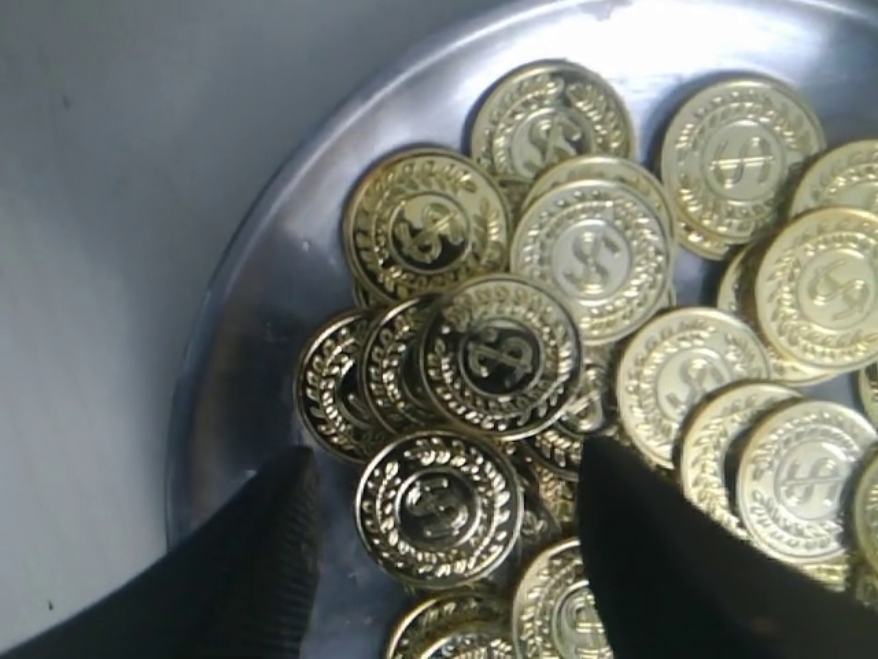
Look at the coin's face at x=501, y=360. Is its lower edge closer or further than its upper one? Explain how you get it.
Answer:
Normal (right, down, forward): [0.02, 0.10, -1.00]
Result: Further.
